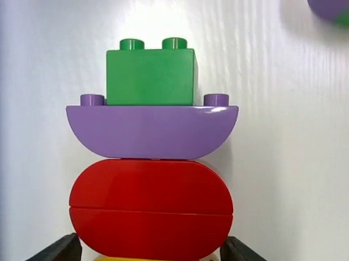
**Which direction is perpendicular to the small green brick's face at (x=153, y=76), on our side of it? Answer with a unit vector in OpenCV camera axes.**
[-0.11, -0.06, -0.99]

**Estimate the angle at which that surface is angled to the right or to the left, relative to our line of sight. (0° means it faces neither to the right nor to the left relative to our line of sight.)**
10° left

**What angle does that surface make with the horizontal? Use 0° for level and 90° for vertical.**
5°

